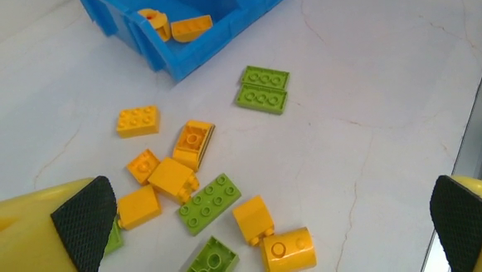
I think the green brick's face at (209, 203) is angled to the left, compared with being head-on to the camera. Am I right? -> Yes
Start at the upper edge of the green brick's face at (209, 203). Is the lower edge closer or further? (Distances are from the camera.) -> Closer
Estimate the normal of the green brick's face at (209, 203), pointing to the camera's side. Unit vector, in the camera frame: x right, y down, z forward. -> (-0.11, -0.53, -0.84)
